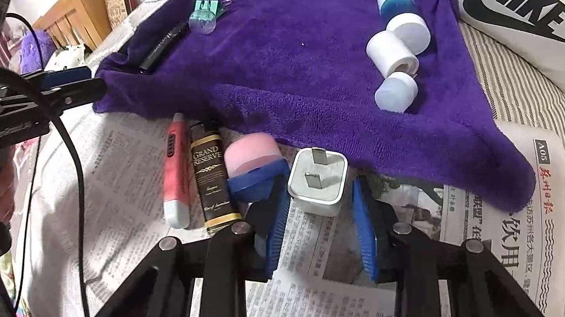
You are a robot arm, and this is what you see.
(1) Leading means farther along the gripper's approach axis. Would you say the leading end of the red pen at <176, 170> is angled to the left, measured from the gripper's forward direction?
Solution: yep
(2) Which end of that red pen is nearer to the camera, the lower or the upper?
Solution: lower
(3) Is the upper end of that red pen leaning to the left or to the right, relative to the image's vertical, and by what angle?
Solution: 0°
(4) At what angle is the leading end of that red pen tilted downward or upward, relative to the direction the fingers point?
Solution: 38° up
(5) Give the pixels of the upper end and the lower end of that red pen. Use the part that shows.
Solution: <178, 113> and <179, 228>
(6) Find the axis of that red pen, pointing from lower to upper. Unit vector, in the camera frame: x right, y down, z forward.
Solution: (-0.23, -0.84, 0.50)
